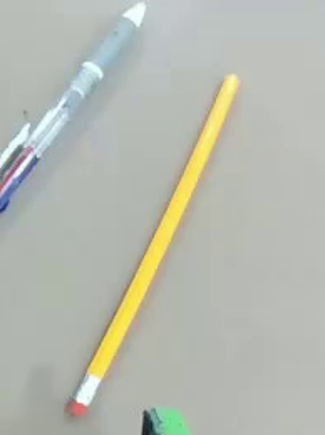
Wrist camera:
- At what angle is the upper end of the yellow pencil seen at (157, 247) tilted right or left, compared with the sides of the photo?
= 25 deg right.
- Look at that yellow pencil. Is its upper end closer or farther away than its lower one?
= Farther away.
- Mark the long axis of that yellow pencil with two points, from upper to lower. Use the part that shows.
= (233, 74) and (72, 415)
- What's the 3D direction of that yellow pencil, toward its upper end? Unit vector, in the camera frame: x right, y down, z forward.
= x=0.40, y=-0.82, z=0.42
